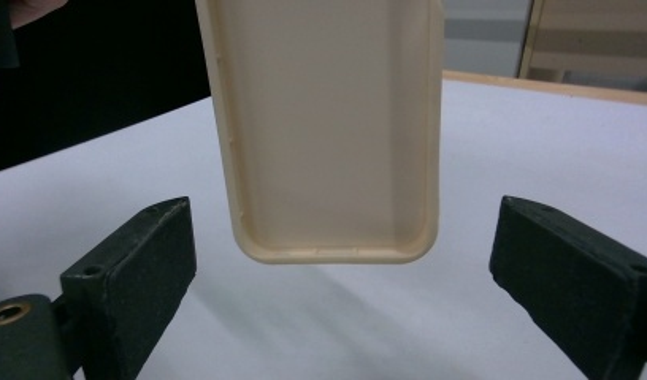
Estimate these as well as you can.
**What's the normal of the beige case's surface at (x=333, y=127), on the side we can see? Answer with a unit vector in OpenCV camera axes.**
(-0.12, 0.28, -0.95)

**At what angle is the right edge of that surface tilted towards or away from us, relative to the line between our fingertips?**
9 degrees towards us

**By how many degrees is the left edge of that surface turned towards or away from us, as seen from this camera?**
5 degrees away from us

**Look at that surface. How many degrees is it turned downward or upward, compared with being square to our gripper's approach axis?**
2 degrees upward

